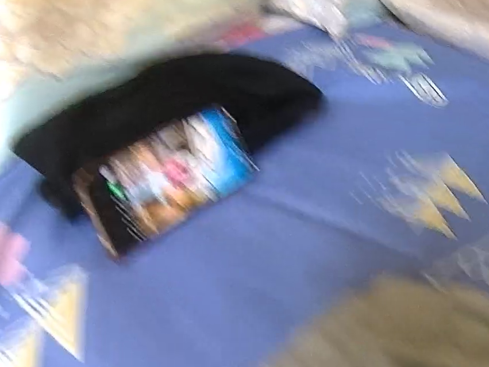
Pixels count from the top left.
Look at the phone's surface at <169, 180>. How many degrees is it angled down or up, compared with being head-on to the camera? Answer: 20° up
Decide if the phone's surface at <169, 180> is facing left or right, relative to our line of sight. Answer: Right
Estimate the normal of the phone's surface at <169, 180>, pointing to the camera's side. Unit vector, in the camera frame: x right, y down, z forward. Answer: [0.50, -0.31, -0.81]
